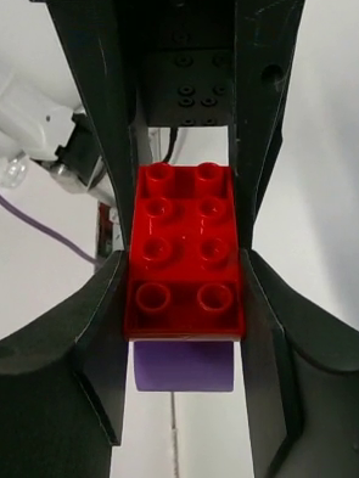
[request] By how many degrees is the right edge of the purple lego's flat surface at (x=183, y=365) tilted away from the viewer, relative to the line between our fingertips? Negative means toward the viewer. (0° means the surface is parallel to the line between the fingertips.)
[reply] 3
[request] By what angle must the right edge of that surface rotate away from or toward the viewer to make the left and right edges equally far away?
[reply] Turn it 4° toward the viewer
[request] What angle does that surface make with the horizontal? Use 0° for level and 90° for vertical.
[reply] 76°
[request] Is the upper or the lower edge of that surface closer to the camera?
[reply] Upper
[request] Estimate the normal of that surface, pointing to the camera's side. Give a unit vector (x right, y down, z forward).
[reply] (0.04, 0.62, -0.78)
